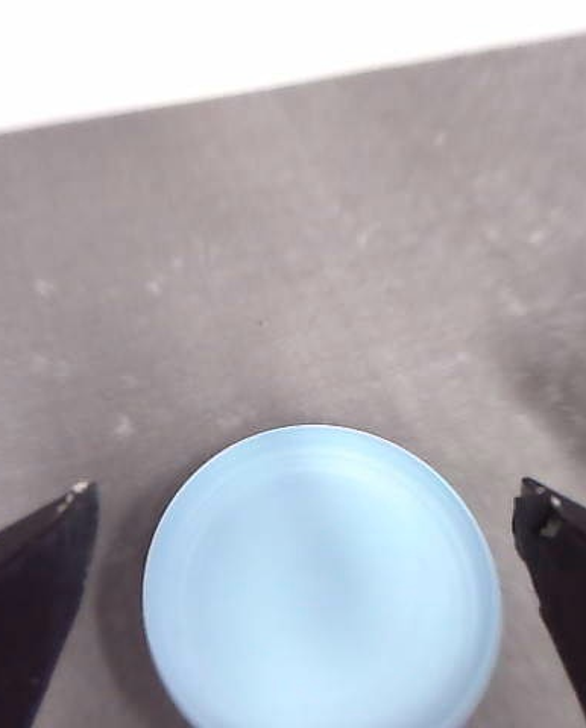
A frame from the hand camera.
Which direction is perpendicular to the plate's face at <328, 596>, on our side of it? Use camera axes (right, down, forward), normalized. (0.05, -0.57, -0.82)
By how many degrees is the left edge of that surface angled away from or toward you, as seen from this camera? 5 degrees toward me.
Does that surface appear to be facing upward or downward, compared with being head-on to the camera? Upward.
